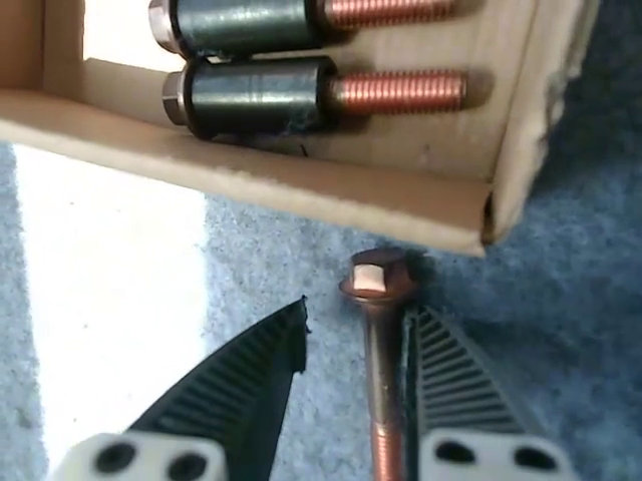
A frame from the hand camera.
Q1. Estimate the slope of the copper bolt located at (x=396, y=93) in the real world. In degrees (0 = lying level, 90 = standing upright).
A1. 1°.

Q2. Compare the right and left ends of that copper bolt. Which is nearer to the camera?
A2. Right.

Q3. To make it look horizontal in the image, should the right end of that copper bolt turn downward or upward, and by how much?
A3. Turn it down by 2°.

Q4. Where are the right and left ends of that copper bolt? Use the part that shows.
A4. (x=466, y=90) and (x=330, y=95)

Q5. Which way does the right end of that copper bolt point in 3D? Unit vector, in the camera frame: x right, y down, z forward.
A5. [0.95, 0.06, -0.30]

